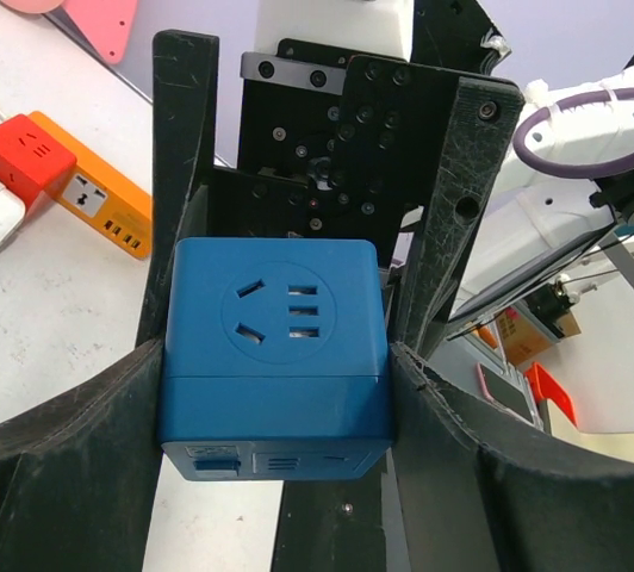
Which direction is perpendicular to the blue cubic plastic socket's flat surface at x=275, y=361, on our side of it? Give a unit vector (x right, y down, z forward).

[0.09, -0.35, -0.93]

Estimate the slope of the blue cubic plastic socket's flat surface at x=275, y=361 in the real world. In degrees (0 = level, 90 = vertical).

44°

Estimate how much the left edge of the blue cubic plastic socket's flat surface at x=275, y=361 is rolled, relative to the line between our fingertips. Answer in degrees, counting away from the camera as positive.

-4

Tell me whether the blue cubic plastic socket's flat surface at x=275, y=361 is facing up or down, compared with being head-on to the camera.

up

